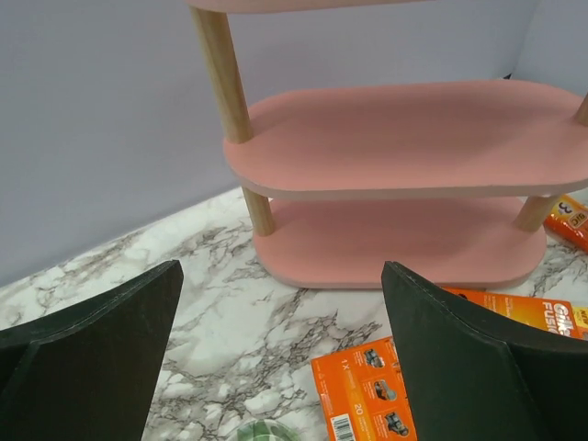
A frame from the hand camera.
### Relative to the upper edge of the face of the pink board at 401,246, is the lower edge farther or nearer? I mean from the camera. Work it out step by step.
Normal (right, down, forward): (-0.10, -0.65, -0.75)
Result: nearer

